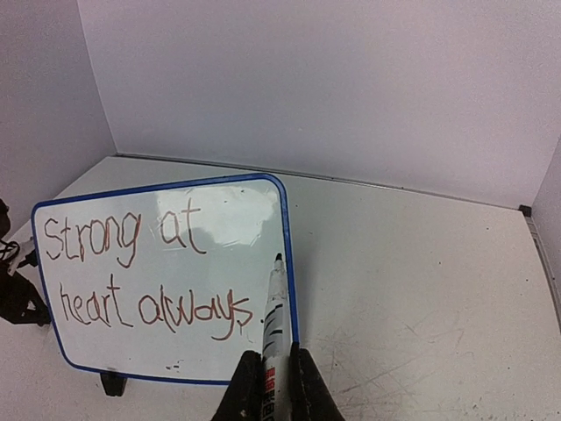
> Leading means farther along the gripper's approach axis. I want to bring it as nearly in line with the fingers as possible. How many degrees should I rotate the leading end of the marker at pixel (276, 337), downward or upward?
turn it up by 5°
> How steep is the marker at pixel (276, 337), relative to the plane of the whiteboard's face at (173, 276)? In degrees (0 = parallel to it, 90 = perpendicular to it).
76°
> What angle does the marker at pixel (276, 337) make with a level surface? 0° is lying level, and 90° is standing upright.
18°
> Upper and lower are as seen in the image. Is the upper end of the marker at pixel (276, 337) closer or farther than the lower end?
farther
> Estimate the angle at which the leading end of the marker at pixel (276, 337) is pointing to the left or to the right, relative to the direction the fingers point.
right by 2°
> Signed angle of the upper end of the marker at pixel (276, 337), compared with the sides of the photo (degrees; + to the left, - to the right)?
-2
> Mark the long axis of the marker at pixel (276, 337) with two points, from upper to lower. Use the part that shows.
(279, 253) and (274, 420)
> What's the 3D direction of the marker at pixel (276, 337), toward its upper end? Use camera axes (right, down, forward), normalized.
(0.01, -0.36, 0.93)
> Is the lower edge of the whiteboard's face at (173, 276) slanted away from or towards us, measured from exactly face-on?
away
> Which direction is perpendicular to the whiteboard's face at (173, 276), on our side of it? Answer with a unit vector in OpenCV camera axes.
(0.00, 0.12, -0.99)
